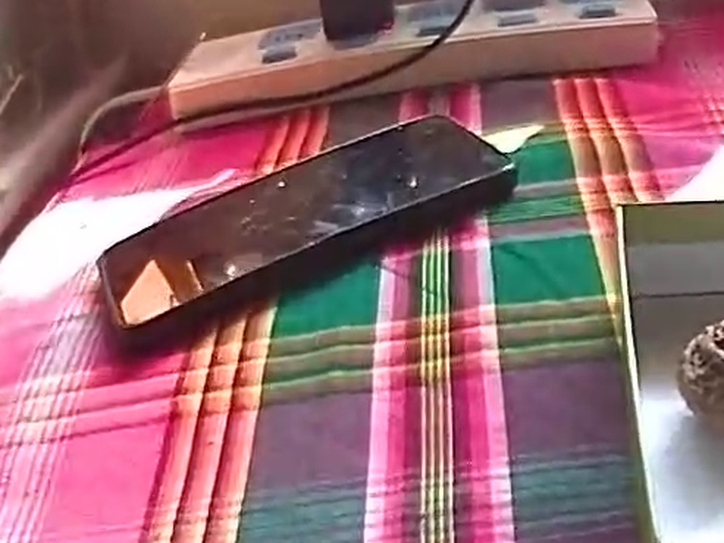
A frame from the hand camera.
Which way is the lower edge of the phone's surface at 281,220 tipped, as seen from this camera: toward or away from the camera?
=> toward
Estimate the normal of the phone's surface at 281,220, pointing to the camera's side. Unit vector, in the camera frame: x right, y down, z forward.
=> (-0.20, -0.82, -0.53)
